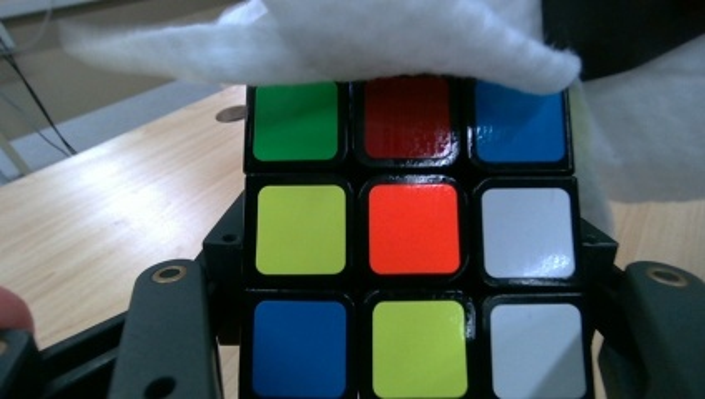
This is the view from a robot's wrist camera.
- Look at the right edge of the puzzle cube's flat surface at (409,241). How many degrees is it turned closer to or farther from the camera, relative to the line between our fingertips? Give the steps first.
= Normal (right, down, forward): (-0.07, -0.14, -0.99)
Line between the fingertips: (1.00, 0.00, 0.00)
Result: 4° closer to the camera.
